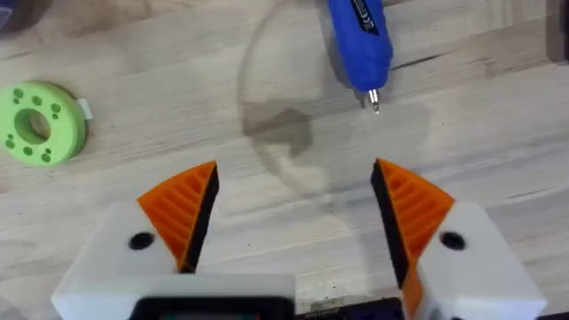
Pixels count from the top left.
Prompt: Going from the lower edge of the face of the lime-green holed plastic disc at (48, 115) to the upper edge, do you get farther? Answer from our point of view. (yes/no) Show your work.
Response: Normal (right, down, forward): (-0.05, 0.29, -0.96)
Result: no

